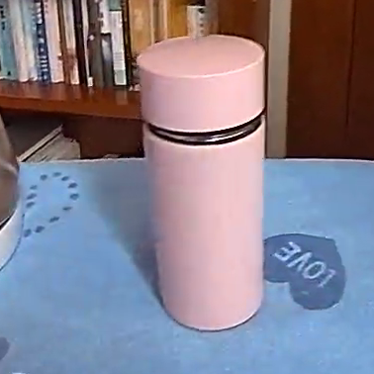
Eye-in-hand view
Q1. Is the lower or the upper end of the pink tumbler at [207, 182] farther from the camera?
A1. lower

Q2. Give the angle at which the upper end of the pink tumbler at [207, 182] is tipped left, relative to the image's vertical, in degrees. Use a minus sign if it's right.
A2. 2

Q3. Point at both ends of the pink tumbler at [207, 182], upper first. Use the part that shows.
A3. [203, 35] and [214, 329]

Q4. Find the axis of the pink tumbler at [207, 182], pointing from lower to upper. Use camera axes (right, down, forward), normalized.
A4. [-0.05, -0.85, -0.53]

